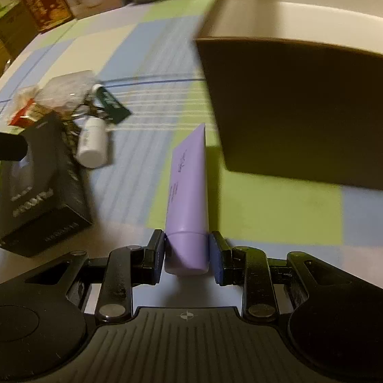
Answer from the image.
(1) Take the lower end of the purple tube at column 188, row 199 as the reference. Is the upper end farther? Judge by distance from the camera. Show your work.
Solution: Ends: upper column 187, row 124; lower column 188, row 273
Axis, lower to upper (right, down, forward): [-0.01, -0.84, 0.55]
Result: Yes.
